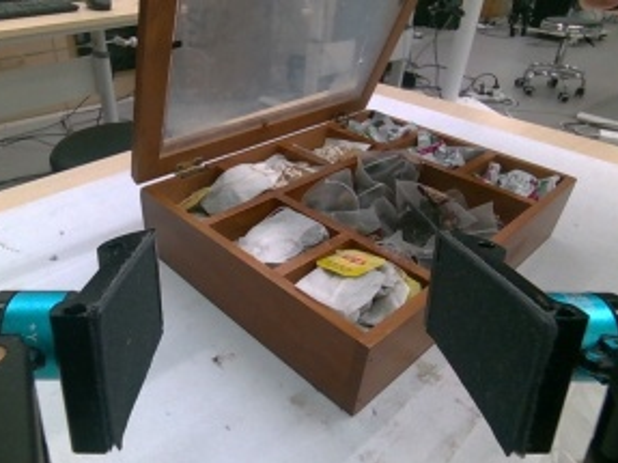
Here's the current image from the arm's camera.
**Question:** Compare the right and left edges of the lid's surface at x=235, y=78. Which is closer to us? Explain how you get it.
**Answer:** Normal (right, down, forward): (0.70, 0.62, -0.36)
Result: left

